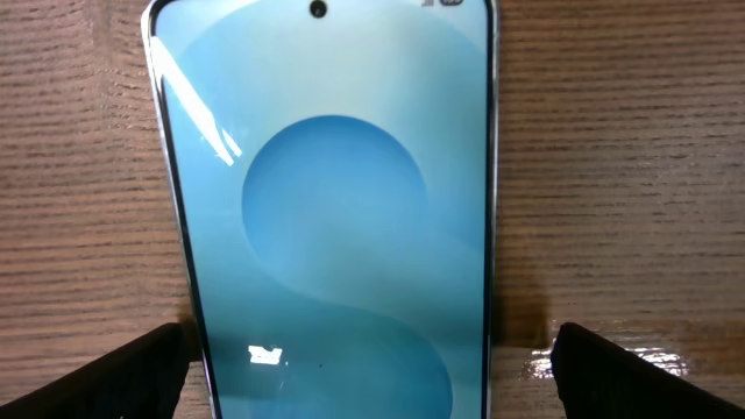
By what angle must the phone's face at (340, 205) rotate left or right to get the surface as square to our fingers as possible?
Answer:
Turn it left by 1 degree
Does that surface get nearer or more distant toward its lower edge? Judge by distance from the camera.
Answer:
More distant
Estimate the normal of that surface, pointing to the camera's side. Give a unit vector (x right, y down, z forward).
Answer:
(0.02, 0.21, -0.98)
